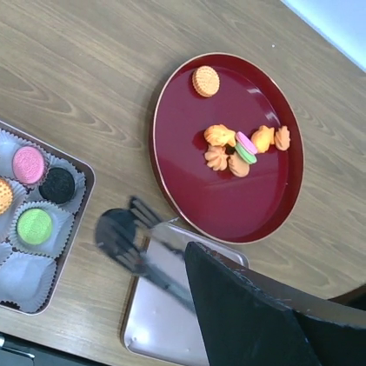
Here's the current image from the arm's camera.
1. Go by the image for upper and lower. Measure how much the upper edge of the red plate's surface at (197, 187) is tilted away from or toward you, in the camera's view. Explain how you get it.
Normal (right, down, forward): (0.59, -0.15, -0.79)
Result: 10° away from me.
